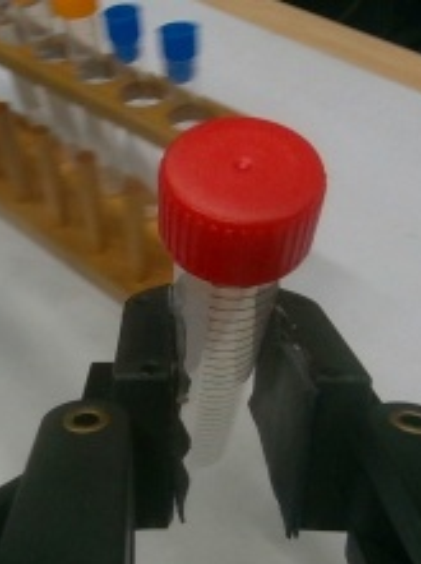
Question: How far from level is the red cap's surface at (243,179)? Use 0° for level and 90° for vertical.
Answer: 5 degrees.

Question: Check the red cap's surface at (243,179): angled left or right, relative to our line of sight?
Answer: Right.

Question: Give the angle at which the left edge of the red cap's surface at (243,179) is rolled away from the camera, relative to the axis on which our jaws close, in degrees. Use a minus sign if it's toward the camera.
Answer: 0

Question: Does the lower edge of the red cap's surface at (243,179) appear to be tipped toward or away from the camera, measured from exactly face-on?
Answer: Toward.

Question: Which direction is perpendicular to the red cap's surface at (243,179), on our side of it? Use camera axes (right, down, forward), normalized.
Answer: [0.08, -0.61, -0.79]

